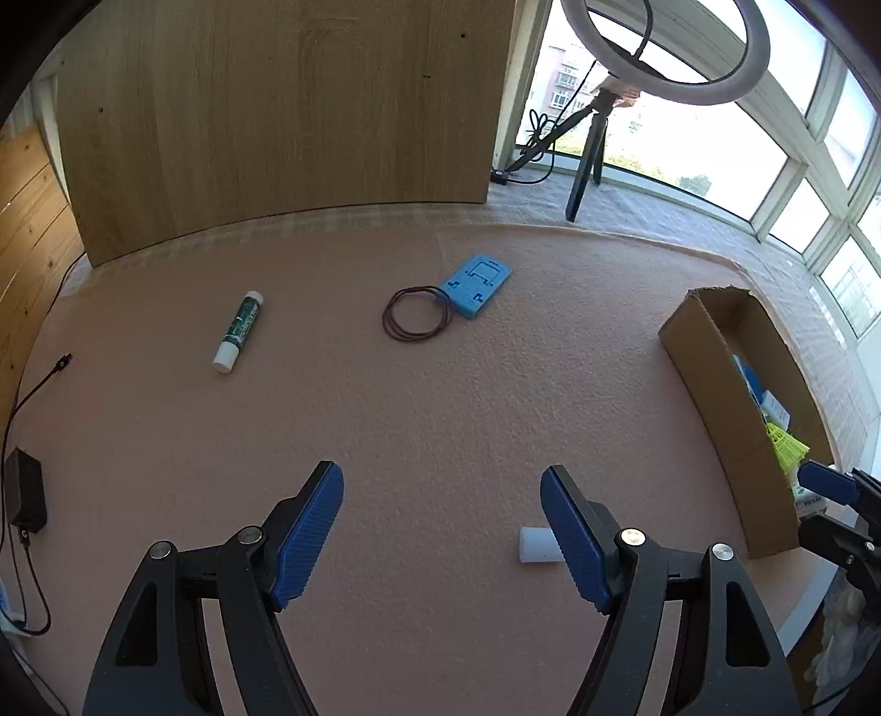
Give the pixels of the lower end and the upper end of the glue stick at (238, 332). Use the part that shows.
(220, 373) and (257, 292)
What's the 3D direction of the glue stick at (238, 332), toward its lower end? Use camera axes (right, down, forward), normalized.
(-0.09, 0.84, -0.54)
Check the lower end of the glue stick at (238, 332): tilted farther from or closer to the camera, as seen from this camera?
closer
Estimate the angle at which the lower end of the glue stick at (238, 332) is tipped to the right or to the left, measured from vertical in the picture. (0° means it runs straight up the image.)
left by 25 degrees
